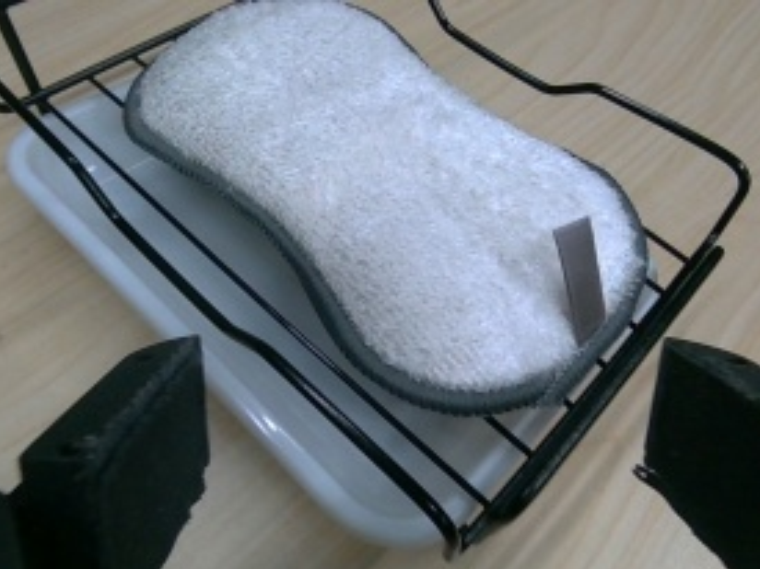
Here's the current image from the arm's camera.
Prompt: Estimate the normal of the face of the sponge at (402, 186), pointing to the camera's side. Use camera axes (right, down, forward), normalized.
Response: [0.06, -0.53, -0.85]

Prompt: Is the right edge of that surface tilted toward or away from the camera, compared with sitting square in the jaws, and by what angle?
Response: Away from the camera by 3 degrees

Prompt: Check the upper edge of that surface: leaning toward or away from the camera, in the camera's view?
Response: Away from the camera

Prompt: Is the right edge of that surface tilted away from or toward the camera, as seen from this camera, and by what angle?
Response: Away from the camera by 7 degrees

